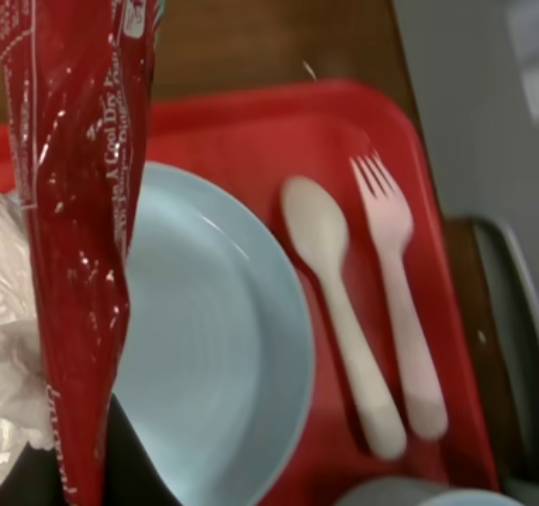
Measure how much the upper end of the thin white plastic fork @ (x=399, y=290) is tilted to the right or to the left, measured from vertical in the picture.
Left by 12 degrees
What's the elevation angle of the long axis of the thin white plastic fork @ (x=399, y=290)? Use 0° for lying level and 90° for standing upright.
3 degrees
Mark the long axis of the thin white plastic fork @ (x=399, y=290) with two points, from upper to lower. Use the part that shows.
(x=371, y=153) and (x=430, y=439)
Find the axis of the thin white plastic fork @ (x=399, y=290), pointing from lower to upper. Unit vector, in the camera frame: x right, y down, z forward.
x=-0.19, y=-0.98, z=-0.05
